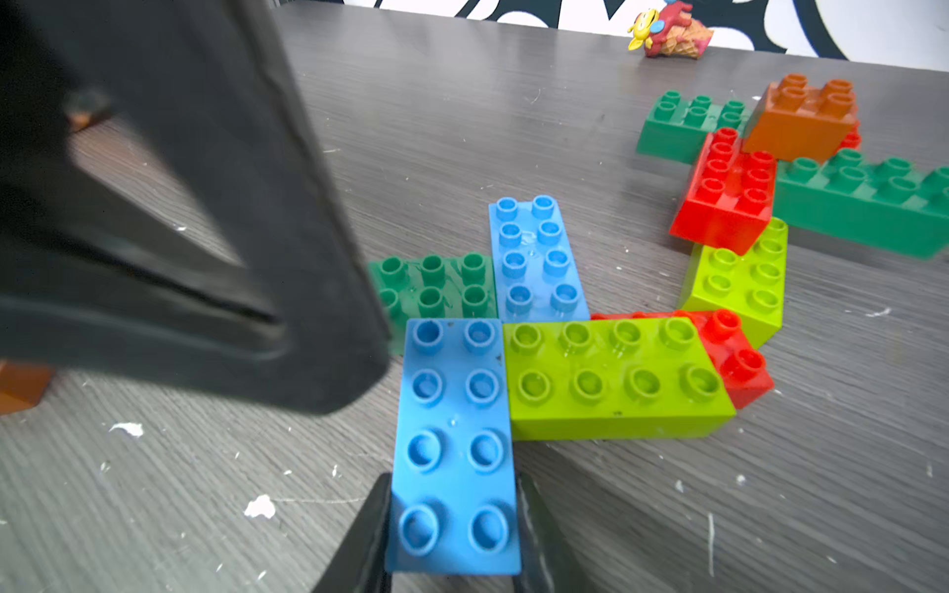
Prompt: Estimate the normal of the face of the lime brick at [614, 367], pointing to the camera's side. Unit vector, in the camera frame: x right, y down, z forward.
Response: [0.00, -0.56, -0.83]

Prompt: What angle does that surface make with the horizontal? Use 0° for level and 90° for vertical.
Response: 6 degrees

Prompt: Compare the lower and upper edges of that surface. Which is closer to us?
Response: lower

